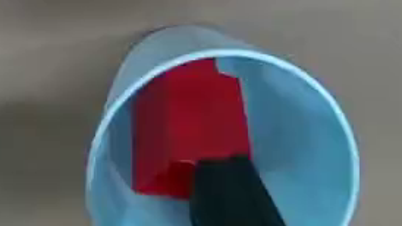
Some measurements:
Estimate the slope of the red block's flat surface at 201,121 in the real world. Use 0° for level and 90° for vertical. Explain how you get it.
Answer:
Normal (right, down, forward): (0.25, -0.49, -0.83)
Up: (0.17, 0.34, -0.92)
Result: 50 degrees
